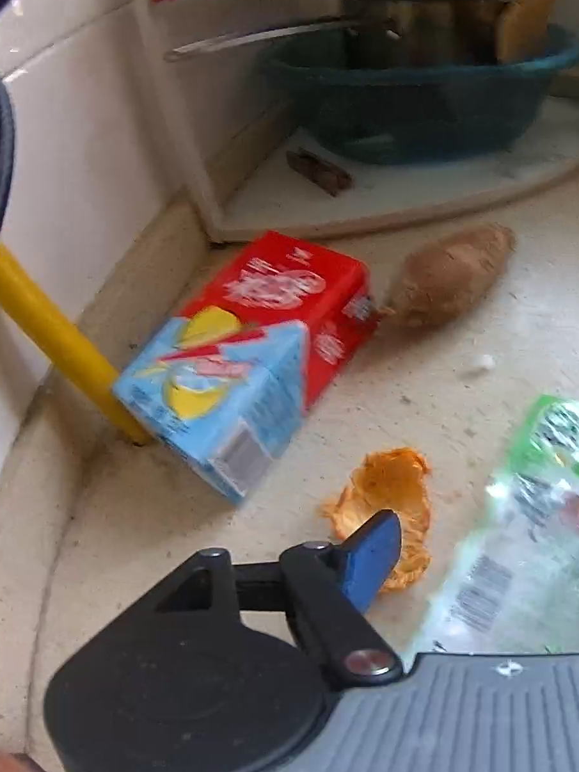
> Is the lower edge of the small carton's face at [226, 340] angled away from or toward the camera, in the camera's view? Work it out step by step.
Normal (right, down, forward): [-0.26, -0.57, -0.78]
Result: Toward.
